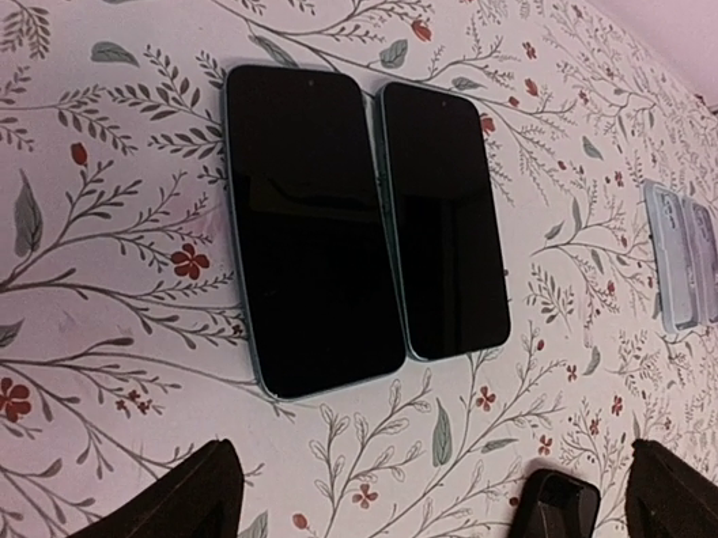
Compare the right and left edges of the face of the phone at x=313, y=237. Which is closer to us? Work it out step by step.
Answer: Normal (right, down, forward): x=0.48, y=-0.15, z=-0.86
Result: Left.
